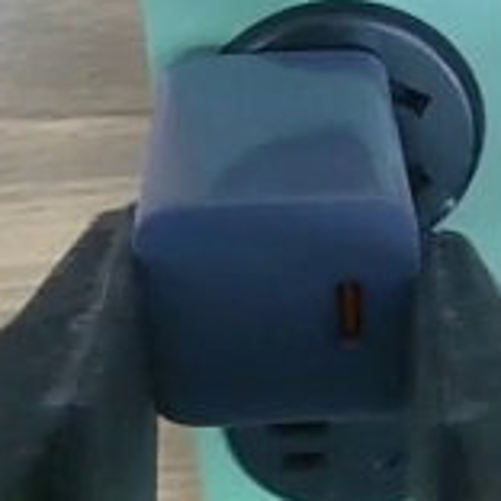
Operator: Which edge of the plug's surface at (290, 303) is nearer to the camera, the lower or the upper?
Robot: Upper.
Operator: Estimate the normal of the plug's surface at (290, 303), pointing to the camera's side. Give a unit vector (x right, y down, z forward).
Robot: x=-0.02, y=0.52, z=-0.86
